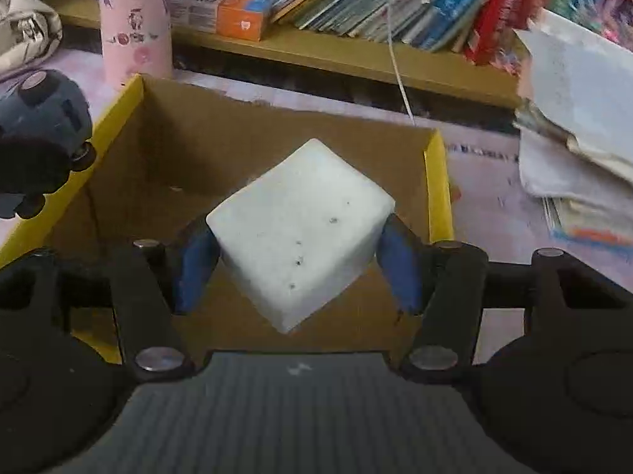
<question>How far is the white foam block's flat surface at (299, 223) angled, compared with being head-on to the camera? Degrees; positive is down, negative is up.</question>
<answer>-30</answer>
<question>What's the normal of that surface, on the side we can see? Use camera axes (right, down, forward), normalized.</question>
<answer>[0.00, -0.47, -0.88]</answer>
